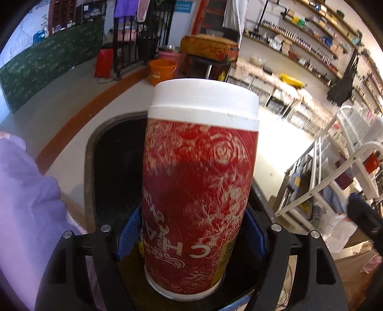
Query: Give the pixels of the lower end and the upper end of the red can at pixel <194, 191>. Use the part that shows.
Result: <177, 299> and <208, 80>
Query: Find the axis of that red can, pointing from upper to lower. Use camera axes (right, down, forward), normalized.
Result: x=-0.12, y=0.98, z=0.15
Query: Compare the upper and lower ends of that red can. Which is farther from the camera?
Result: The lower end
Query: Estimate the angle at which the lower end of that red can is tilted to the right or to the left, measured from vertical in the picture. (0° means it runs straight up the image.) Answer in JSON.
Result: {"direction": "left", "degrees": 8}
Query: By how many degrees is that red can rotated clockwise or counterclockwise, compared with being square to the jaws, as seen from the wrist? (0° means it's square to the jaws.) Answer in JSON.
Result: {"direction": "CW", "degrees": 7}
